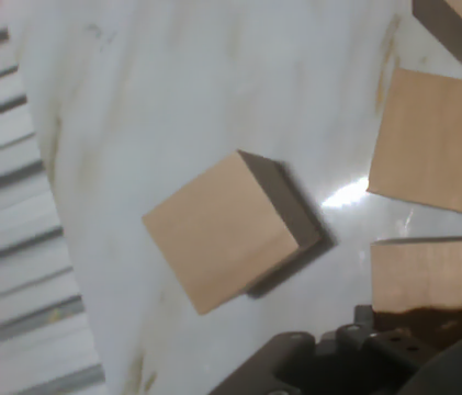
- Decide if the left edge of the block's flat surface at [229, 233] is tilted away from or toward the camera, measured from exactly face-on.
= Away.
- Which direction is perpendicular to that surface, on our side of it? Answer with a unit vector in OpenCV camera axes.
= (-0.37, -0.04, -0.93)
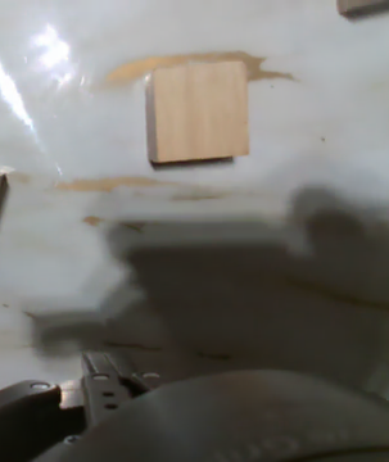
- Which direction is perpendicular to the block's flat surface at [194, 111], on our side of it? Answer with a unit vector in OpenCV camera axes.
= (0.15, 0.15, -0.98)
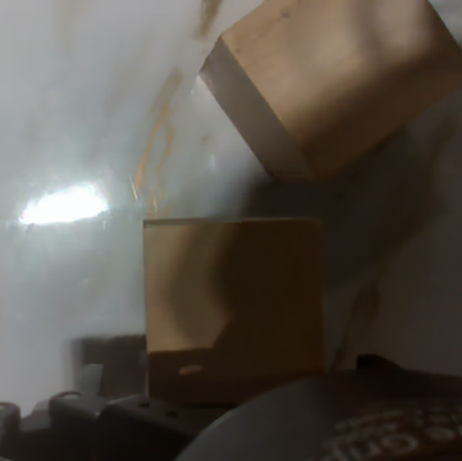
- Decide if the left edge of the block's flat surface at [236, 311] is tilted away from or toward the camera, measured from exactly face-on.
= Toward.
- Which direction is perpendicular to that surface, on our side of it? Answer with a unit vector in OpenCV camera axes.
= (0.15, 0.03, -0.99)
